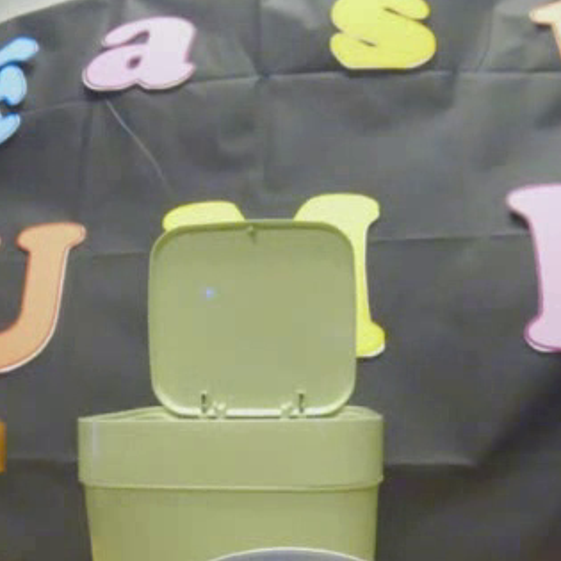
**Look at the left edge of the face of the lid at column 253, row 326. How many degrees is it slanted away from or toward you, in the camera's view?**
Away by 6 deg.

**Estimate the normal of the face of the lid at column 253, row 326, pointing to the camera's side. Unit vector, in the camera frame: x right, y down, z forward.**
[-0.06, -0.14, -0.99]

